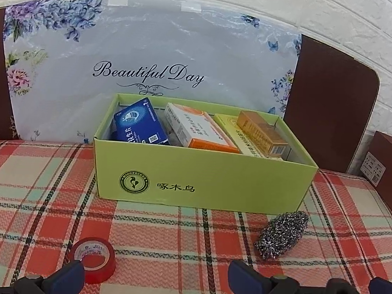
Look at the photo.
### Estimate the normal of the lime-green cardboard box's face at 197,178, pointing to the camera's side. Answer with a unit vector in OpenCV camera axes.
(0.08, 0.53, -0.85)

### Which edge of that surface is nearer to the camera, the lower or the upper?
the upper edge

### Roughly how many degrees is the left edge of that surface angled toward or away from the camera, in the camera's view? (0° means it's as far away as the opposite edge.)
toward the camera by 6 degrees

